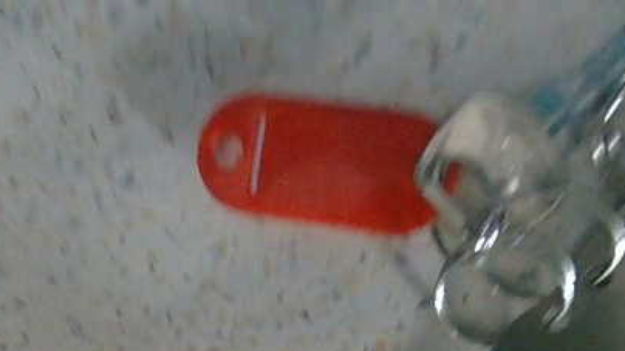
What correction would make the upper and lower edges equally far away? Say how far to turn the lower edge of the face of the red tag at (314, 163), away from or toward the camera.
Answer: turn it 3 degrees away from the camera
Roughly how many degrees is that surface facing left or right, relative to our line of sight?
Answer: 12 degrees left
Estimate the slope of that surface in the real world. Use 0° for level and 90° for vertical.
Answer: 1 degree
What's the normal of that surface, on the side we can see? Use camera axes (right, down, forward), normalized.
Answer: [-0.21, -0.04, -0.98]
